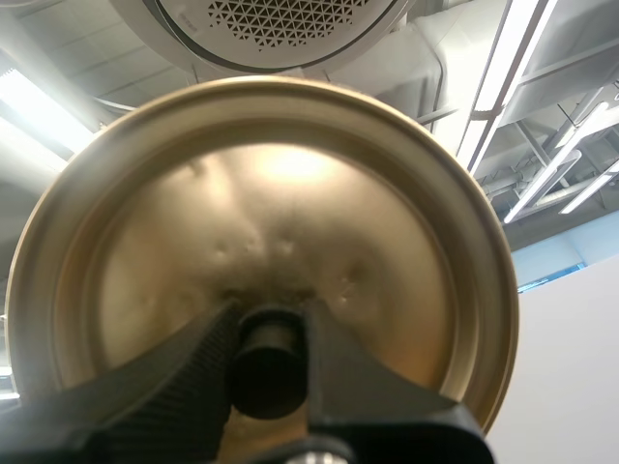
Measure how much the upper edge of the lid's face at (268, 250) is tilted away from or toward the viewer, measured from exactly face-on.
10 deg toward

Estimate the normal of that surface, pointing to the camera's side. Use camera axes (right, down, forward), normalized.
[0.00, 0.13, -0.99]

